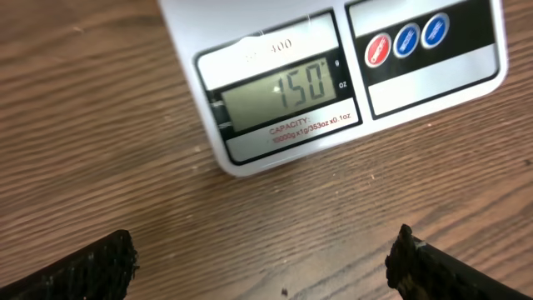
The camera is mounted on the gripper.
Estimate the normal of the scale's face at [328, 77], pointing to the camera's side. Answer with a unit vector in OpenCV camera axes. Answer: [0.06, 0.19, -0.98]
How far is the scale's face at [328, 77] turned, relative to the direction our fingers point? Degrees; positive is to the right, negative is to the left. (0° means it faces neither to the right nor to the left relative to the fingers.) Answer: 4
